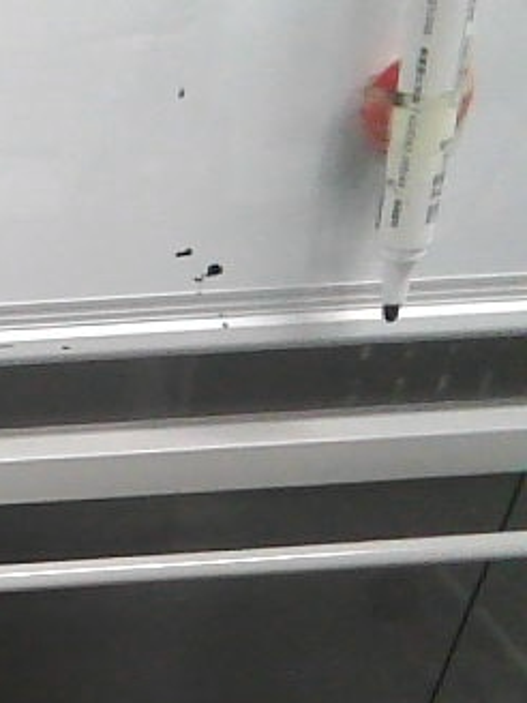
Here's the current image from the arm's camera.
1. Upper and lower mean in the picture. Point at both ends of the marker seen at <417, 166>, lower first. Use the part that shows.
<389, 320> and <446, 0>
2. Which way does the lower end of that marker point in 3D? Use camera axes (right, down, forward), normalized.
(-0.06, 0.84, 0.54)
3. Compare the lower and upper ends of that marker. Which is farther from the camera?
lower
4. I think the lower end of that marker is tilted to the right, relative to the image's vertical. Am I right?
no
